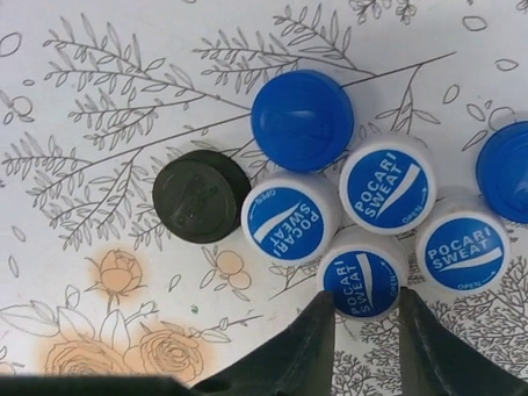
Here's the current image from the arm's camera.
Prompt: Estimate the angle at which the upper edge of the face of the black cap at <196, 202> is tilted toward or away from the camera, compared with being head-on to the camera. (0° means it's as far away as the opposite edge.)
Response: 21 degrees toward

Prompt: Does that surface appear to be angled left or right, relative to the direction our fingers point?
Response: Left

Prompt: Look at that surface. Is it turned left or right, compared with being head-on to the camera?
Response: Left

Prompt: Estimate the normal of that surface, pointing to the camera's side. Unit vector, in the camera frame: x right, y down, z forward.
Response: x=-0.34, y=0.30, z=-0.89

